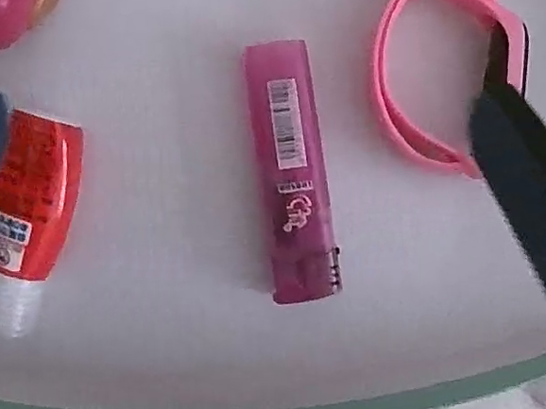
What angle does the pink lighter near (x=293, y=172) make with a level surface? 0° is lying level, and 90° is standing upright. 1°
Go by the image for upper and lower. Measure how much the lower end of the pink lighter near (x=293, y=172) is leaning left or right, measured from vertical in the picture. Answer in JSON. {"direction": "right", "degrees": 8}
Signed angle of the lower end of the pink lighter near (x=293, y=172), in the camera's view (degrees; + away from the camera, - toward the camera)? 3
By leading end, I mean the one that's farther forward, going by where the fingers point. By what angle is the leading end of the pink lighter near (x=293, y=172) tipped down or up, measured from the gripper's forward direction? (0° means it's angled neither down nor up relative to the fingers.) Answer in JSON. {"direction": "up", "degrees": 53}
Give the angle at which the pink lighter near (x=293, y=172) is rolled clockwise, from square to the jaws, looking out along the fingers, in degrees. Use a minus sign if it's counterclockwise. -9
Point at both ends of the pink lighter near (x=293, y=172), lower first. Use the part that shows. (x=309, y=302) and (x=275, y=41)
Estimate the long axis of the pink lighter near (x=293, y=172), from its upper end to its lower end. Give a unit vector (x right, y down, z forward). [0.13, 0.99, 0.11]
